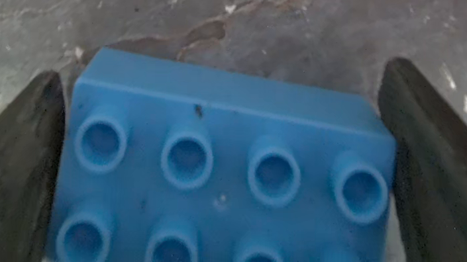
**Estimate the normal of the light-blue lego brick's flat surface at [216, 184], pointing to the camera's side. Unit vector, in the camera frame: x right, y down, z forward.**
(0.07, 0.39, -0.92)

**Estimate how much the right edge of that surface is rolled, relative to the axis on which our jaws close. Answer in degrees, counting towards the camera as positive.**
-3

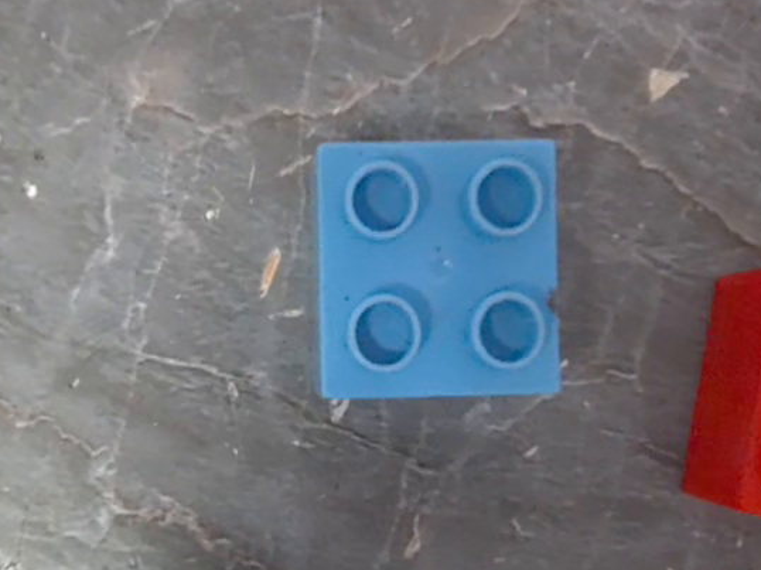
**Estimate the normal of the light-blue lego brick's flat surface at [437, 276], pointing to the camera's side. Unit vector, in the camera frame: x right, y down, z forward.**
(0.14, -0.06, -0.99)

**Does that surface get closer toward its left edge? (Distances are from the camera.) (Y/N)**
Y

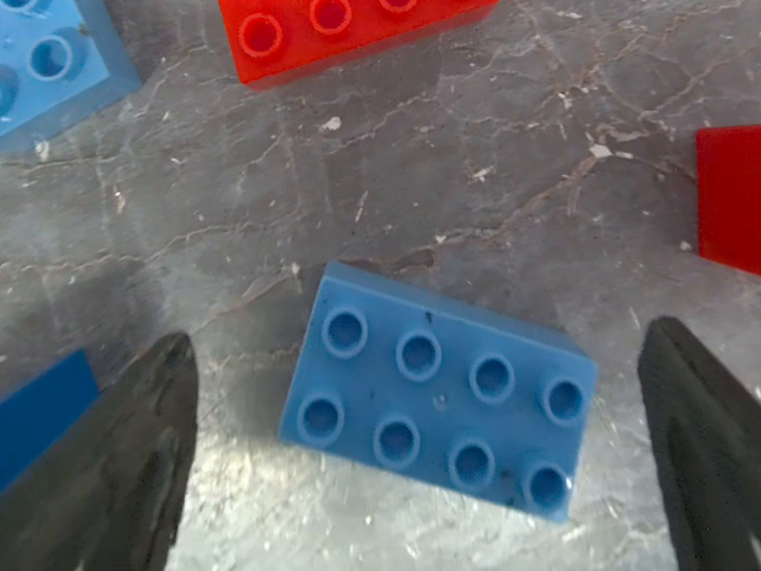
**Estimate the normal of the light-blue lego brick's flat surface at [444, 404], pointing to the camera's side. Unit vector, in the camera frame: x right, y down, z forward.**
(0.02, 0.13, -0.99)

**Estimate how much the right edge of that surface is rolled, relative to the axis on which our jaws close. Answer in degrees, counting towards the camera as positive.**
-5

